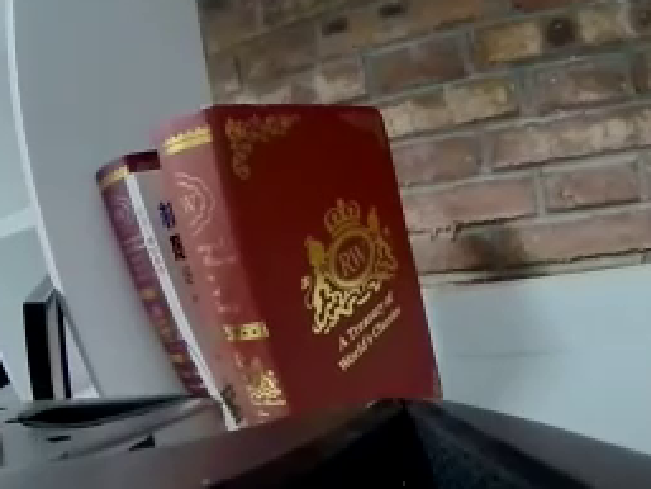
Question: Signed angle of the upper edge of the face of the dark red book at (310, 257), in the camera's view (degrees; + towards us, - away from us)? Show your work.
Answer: Normal (right, down, forward): x=0.70, y=-0.04, z=-0.72
Result: -1

